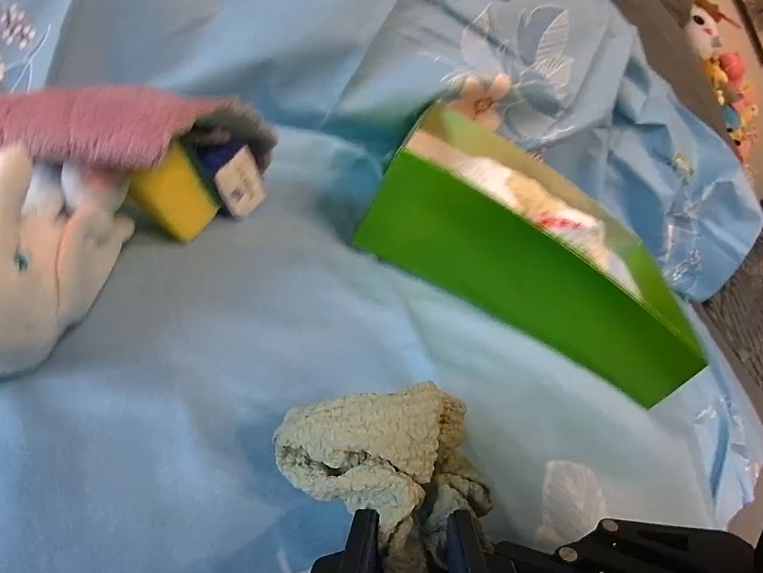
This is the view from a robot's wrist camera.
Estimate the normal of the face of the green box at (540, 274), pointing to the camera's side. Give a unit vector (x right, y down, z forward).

(-0.18, 0.55, -0.81)

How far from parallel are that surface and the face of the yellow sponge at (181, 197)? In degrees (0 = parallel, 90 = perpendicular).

67°

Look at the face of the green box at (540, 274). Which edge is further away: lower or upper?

lower

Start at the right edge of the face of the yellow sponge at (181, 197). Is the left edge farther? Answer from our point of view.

no

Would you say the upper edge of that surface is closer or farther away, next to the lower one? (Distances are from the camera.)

closer

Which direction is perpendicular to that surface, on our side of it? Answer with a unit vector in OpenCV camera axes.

(0.77, 0.58, -0.27)

